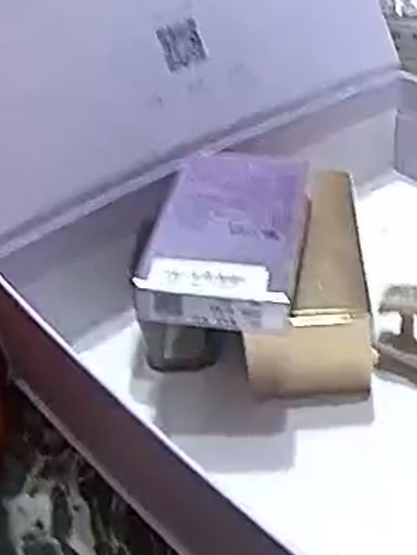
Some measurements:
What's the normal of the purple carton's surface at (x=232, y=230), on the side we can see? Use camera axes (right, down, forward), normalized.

[0.00, -0.80, -0.60]

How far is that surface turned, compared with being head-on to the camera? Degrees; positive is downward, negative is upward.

-56

